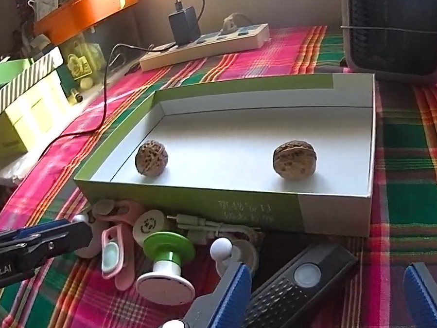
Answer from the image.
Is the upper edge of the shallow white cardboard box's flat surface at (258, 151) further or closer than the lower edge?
further
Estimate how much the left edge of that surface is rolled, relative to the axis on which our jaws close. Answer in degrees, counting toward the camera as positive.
-5
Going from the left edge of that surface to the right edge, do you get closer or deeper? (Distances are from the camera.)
closer
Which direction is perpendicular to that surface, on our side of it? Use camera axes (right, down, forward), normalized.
[-0.32, -0.74, -0.59]
